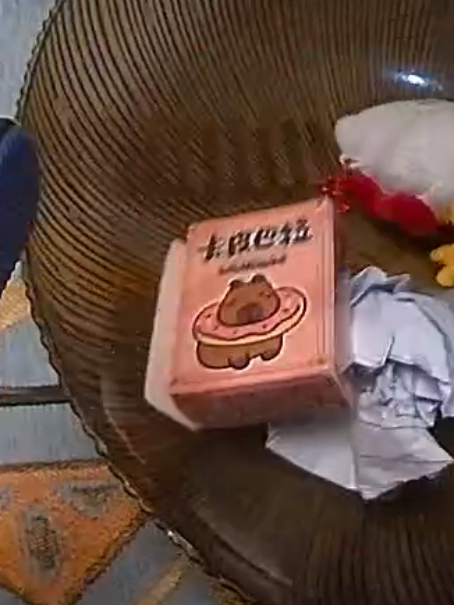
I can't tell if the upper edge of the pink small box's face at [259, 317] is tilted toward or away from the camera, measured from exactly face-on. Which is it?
away from the camera
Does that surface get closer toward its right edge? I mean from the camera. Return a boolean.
true
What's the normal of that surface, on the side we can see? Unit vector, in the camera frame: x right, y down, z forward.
(-0.29, -0.59, -0.76)
